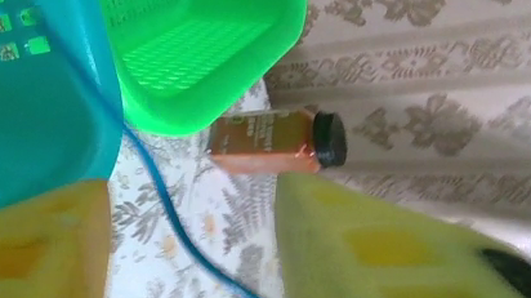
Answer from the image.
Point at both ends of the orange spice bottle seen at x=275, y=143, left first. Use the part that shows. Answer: x=207, y=148 and x=345, y=138
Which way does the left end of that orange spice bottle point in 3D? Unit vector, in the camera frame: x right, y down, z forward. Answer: [-0.91, 0.07, 0.40]
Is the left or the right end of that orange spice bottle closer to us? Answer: The right end.
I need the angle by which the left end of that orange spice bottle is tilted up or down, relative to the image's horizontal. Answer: Down by 4°.
